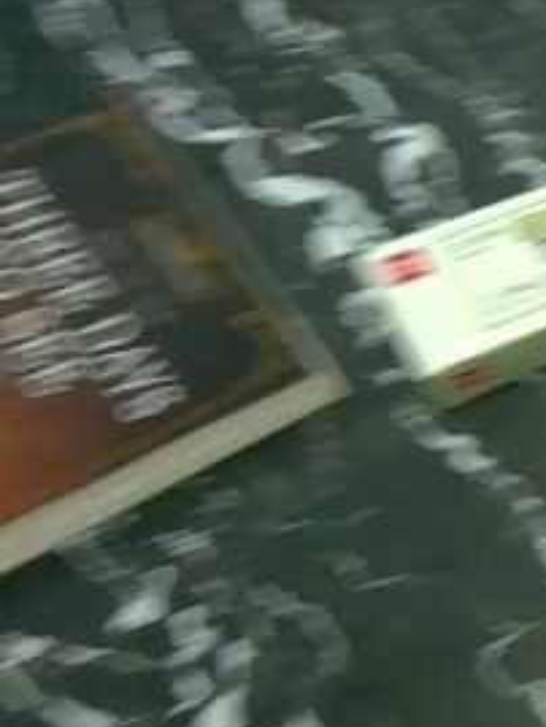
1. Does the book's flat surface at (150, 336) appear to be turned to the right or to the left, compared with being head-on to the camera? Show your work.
Normal (right, down, forward): [-0.37, -0.43, -0.83]
Result: left
